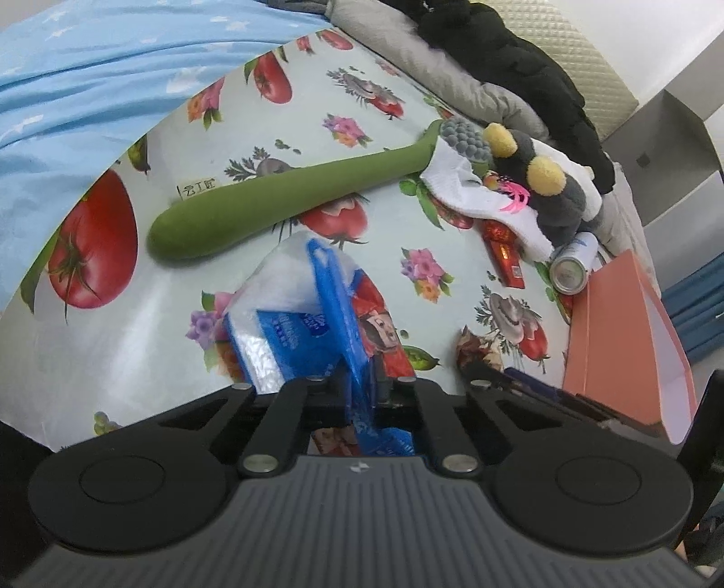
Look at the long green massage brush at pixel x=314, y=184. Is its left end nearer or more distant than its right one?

Nearer.

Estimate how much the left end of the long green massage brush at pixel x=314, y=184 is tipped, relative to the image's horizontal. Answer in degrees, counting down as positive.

22

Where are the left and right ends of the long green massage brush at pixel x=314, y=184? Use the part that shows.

x=152, y=259 and x=483, y=128

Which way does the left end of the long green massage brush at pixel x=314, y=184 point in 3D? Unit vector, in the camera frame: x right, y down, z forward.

[-0.58, 0.49, -0.65]

